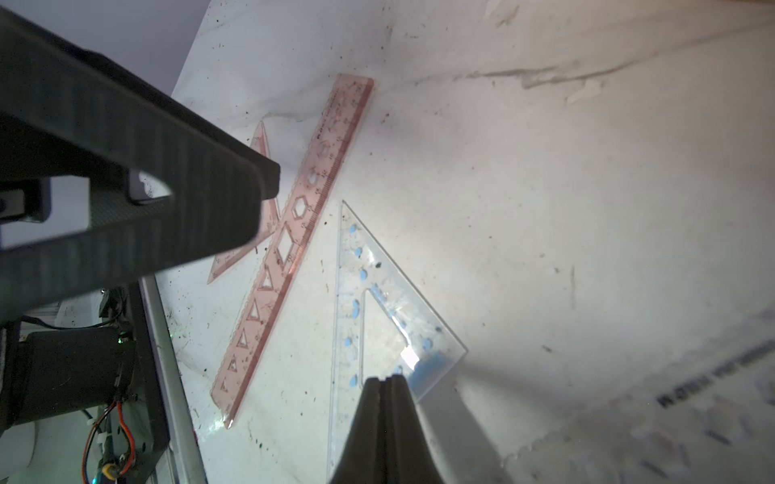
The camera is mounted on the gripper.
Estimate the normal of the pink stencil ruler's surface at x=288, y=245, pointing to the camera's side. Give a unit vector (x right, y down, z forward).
(-0.53, -0.16, -0.83)
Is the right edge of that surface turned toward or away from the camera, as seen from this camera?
Toward the camera.
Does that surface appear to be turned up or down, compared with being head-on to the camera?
Up.
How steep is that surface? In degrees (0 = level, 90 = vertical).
0 deg.
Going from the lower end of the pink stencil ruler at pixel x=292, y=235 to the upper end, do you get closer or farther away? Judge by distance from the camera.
Closer.
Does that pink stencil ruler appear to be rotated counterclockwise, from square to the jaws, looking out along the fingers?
No.
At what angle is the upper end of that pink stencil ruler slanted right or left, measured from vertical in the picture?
23 deg right.
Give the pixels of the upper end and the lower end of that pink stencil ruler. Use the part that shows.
x=361, y=72 and x=213, y=424
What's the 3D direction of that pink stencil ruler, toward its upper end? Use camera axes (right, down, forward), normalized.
(0.44, -0.89, -0.10)
